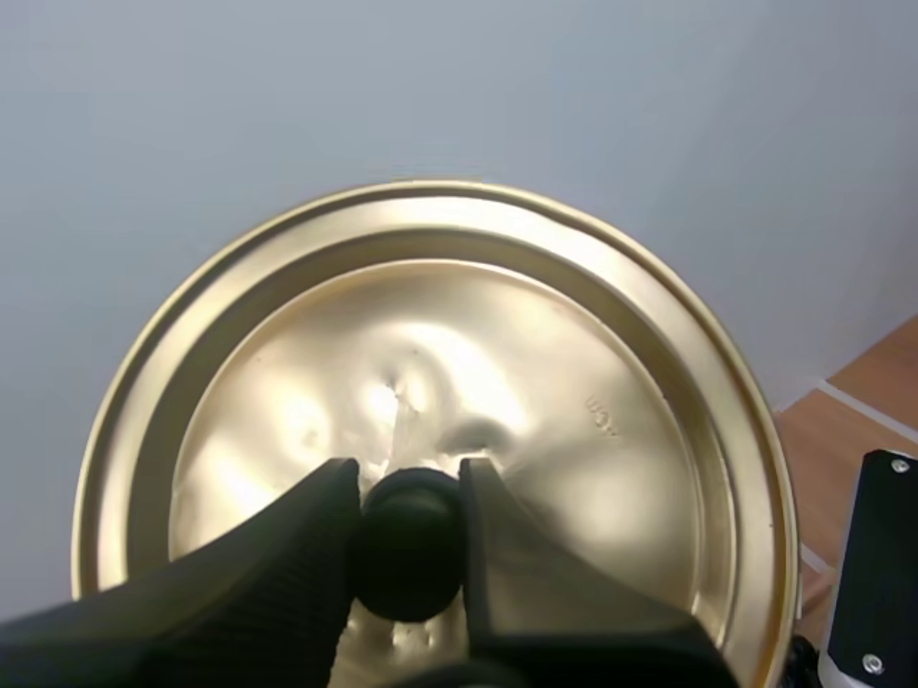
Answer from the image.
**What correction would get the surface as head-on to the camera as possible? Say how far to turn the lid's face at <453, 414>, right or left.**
turn it right by 5 degrees

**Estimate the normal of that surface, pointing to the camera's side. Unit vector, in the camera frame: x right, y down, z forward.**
x=-0.08, y=-0.10, z=-0.99

